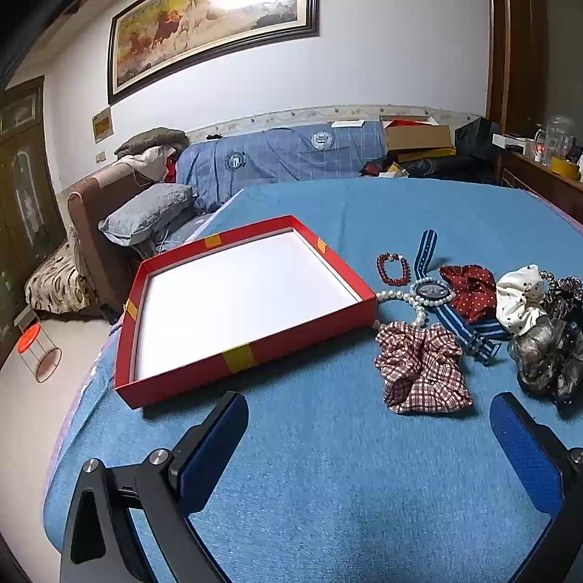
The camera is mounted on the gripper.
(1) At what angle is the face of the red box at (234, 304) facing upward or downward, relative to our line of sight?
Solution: Up by 53 degrees
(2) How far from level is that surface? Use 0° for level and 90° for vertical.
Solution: 1 degree
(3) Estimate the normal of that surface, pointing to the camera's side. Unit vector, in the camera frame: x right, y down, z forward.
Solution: (-0.14, -0.80, -0.59)
